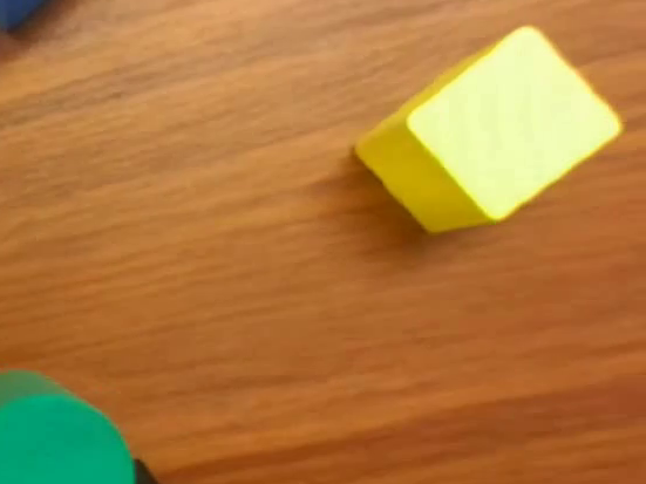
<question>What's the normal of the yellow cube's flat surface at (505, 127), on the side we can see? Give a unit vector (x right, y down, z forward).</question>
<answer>[0.29, -0.05, -0.96]</answer>
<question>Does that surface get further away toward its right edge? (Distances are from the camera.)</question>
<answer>yes</answer>
